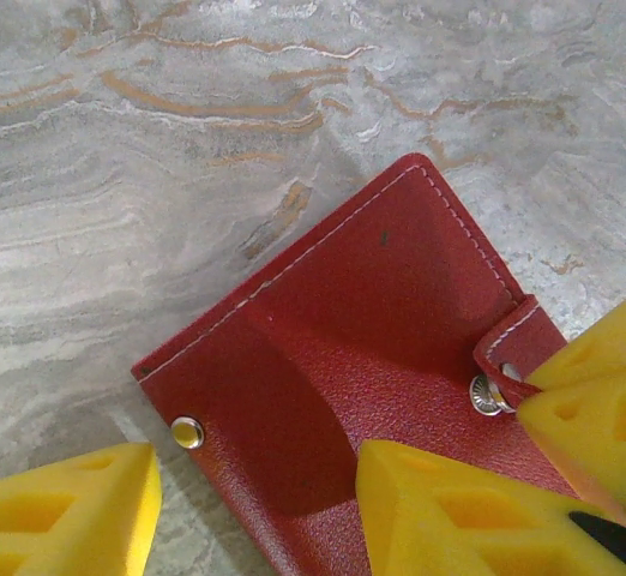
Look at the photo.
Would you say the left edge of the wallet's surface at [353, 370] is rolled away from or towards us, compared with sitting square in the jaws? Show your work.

Normal (right, down, forward): [0.33, -0.10, -0.94]
Line between the fingertips: [0.99, 0.00, 0.12]
Result: Towards.

